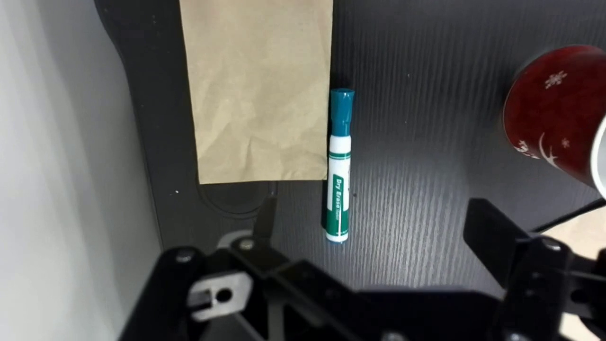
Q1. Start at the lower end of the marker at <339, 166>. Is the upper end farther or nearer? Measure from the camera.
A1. nearer

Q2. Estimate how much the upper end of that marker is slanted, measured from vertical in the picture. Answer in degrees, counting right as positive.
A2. 2

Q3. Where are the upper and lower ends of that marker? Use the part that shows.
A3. <341, 88> and <336, 242>

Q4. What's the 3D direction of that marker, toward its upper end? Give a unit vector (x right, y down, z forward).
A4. x=-0.01, y=-0.94, z=-0.34

